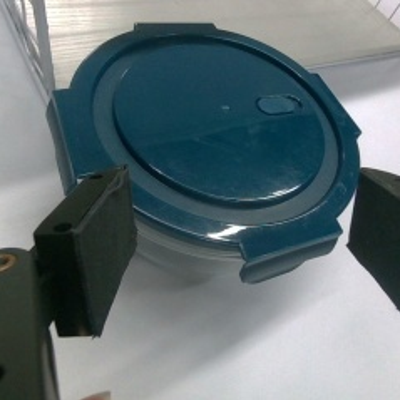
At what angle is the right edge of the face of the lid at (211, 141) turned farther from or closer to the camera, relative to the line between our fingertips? Farther from the camera by 14°.
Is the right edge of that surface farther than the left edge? Yes.
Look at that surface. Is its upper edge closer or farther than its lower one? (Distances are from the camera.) Farther.
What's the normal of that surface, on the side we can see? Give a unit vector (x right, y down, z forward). (0.20, -0.54, -0.82)
